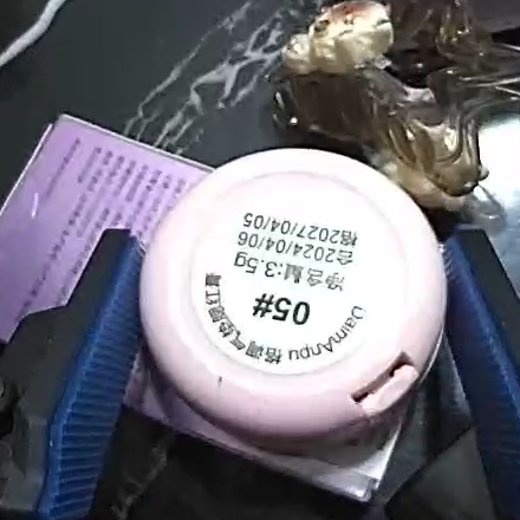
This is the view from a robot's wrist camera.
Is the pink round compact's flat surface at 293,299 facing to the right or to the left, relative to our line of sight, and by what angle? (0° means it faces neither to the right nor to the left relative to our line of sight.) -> to the left by 5 degrees
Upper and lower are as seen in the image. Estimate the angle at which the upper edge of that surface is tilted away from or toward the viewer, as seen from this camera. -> away from the viewer by 17 degrees
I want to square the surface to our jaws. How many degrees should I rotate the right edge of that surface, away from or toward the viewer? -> turn it away from the viewer by 5 degrees
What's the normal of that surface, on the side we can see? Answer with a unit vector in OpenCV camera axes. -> (-0.12, -0.34, -0.93)
